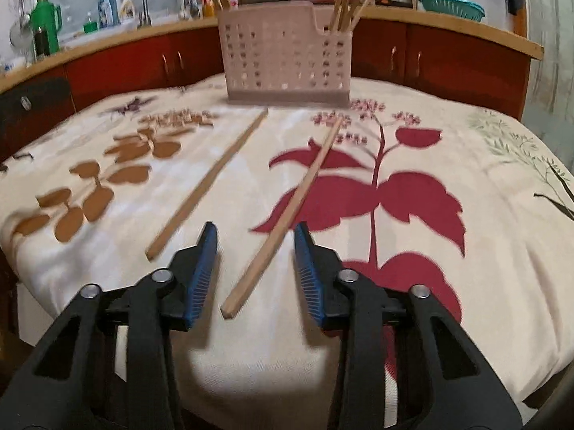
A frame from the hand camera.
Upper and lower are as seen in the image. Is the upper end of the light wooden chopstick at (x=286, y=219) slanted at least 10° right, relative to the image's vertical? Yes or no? yes
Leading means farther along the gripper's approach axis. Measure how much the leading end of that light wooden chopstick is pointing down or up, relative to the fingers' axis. 20° up
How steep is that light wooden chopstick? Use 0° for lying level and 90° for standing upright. 0°
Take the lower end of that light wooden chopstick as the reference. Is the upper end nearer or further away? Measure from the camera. further away
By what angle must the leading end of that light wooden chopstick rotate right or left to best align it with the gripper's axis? turn it 29° left
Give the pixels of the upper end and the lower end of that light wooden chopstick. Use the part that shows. (x=341, y=116) and (x=224, y=318)
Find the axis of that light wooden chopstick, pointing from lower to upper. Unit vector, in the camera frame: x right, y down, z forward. [0.37, -0.65, 0.67]
